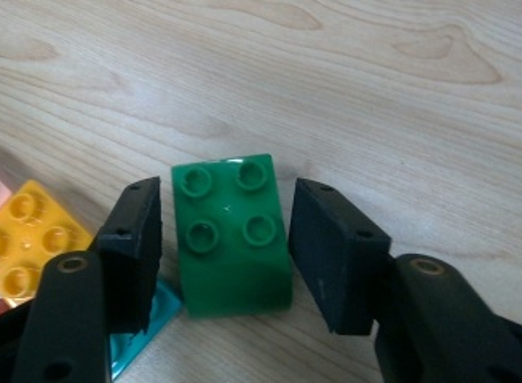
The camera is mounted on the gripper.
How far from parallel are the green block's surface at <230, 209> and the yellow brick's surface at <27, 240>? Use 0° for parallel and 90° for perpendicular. 2°
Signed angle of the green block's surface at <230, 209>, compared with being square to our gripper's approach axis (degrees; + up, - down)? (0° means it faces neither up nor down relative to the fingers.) 31
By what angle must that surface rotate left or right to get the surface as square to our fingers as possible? Turn it right by 8°
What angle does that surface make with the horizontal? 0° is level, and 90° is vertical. 3°
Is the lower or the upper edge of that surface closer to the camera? The lower edge
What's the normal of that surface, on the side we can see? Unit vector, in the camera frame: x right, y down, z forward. (0.08, -0.22, -0.97)
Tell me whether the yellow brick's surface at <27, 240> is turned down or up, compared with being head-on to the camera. Up
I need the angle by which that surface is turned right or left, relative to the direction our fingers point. Left by 7°
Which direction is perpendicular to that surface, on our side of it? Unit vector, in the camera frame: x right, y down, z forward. (0.09, -0.25, -0.97)
